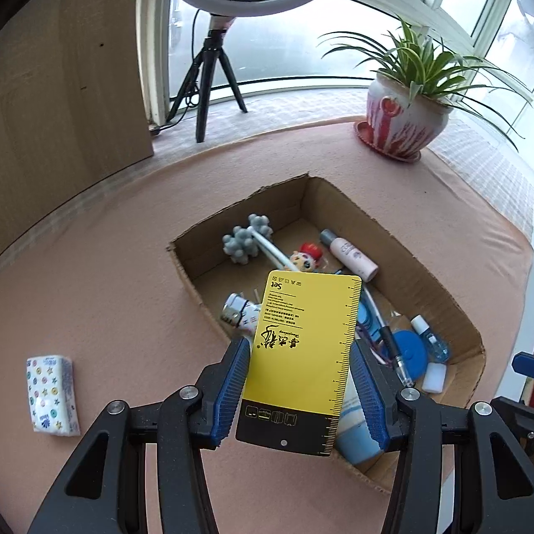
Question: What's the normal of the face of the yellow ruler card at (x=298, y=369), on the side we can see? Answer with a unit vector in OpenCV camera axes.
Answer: x=-0.06, y=-0.33, z=-0.94

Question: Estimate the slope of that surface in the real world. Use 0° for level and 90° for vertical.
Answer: 15 degrees

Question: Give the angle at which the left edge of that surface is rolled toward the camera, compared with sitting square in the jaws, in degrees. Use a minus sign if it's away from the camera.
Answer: 2

